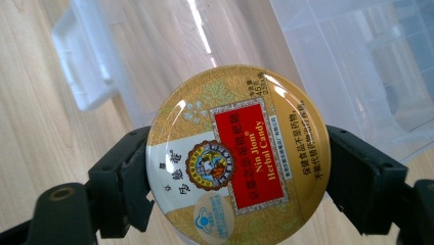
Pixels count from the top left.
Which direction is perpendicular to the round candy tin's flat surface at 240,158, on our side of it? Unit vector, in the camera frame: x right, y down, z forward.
(0.04, -0.02, -1.00)

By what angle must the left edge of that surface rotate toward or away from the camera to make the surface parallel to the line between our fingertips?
Turn it 2 degrees away from the camera.

